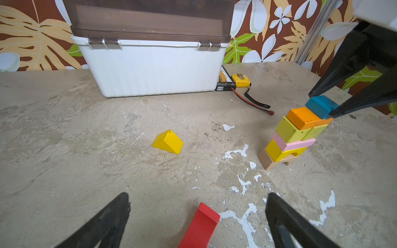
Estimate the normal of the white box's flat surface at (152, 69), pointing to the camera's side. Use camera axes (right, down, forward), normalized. (0.25, 0.76, -0.60)
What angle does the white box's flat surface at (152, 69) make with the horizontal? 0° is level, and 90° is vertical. 85 deg.
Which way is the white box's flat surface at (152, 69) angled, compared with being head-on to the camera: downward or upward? Down.
